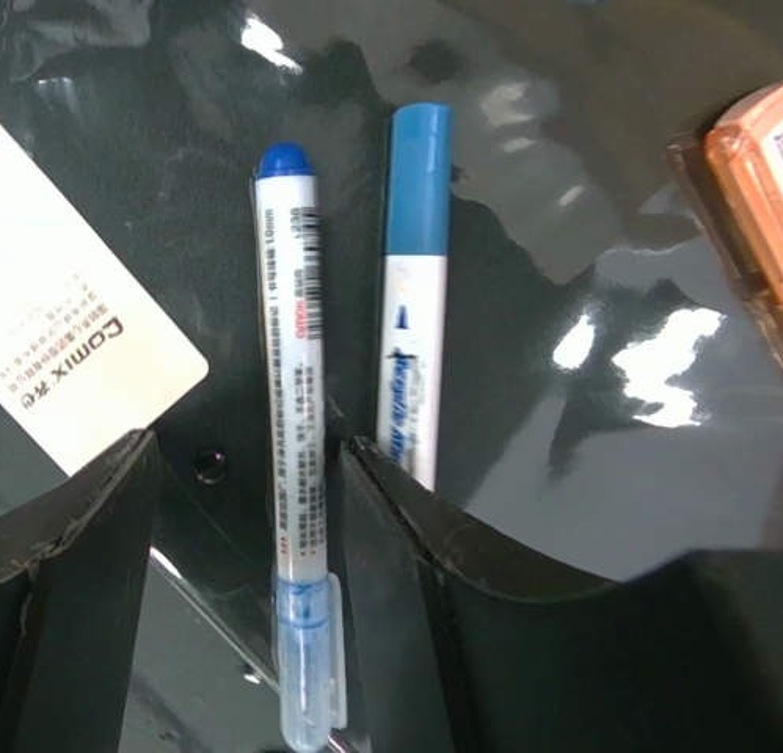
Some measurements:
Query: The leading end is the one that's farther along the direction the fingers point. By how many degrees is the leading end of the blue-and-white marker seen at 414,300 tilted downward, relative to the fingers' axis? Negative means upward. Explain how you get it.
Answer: Ends: upper 424,103; lower 403,486
Axis, lower to upper (right, down, forward): [0.05, -0.99, -0.13]
Fingers: [-0.13, -0.77, 0.62]
Result: -47
